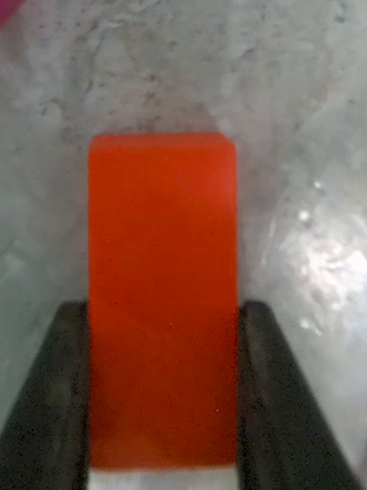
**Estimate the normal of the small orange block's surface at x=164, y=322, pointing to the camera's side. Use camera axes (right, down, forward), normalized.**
x=0.05, y=0.32, z=-0.95

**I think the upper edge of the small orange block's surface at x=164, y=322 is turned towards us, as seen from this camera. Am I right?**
yep

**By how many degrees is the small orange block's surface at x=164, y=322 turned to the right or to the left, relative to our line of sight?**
to the right by 1 deg

